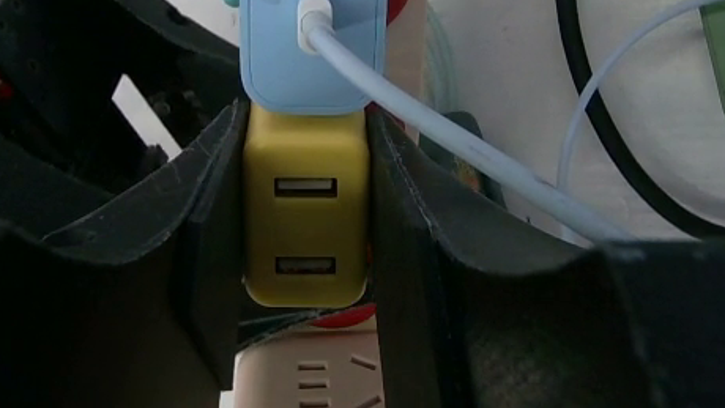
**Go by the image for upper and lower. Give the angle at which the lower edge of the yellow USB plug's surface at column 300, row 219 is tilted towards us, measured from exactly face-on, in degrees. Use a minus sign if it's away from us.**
-29

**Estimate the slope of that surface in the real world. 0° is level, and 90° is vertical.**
38°

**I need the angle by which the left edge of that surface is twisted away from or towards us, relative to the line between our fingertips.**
2° away

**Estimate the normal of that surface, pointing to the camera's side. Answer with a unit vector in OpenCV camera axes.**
[0.03, 0.46, -0.89]

